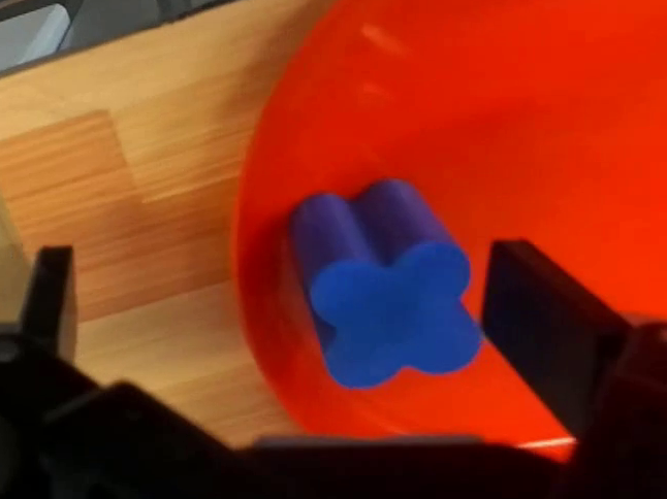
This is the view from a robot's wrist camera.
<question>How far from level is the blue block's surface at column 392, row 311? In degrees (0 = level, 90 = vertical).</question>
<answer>5°.</answer>
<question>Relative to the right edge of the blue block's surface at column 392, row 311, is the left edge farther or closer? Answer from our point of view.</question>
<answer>Closer.</answer>
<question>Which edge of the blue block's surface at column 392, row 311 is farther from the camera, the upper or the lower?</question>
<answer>Lower.</answer>
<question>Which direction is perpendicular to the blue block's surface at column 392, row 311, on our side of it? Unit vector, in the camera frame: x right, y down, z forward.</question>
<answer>x=0.20, y=0.45, z=-0.87</answer>
